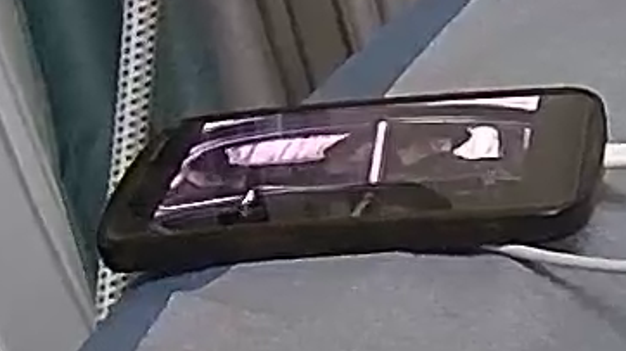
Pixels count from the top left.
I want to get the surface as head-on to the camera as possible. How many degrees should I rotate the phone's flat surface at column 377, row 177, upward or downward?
turn it 58 deg downward
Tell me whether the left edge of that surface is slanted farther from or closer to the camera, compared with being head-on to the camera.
farther from the camera
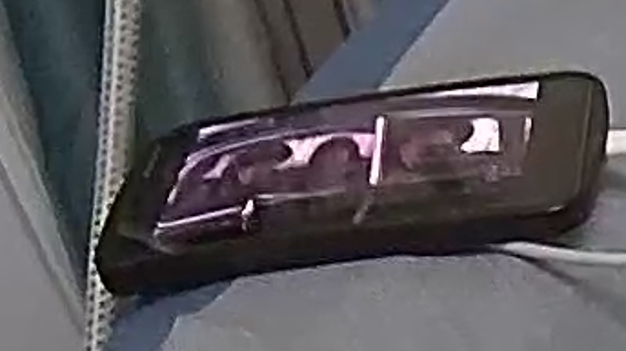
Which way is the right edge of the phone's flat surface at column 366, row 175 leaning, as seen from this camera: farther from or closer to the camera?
closer to the camera
